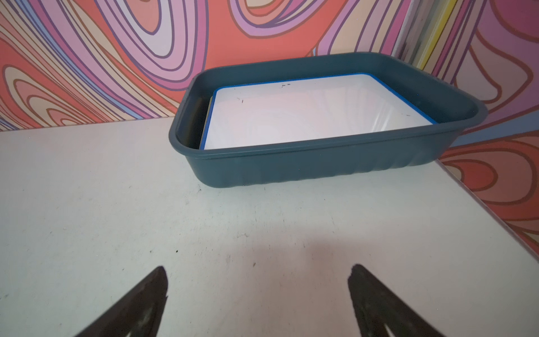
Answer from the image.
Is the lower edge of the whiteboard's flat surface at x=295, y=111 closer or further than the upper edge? Closer
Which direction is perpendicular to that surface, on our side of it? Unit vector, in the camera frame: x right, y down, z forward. [-0.02, -0.71, -0.71]
